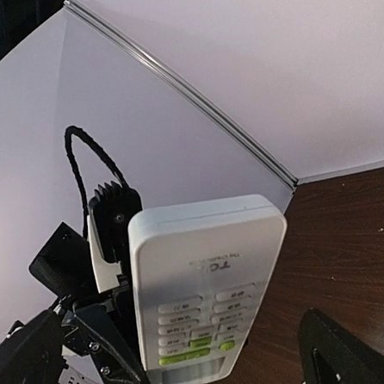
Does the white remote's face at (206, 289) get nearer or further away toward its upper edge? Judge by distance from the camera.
Nearer

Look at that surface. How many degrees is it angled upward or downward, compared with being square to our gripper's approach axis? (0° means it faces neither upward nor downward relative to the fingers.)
4 degrees down

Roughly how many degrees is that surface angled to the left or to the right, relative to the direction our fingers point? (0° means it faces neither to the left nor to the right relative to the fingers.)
12 degrees right

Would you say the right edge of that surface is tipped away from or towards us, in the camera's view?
Away

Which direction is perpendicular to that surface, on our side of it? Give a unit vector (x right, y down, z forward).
(0.25, 0.49, -0.83)

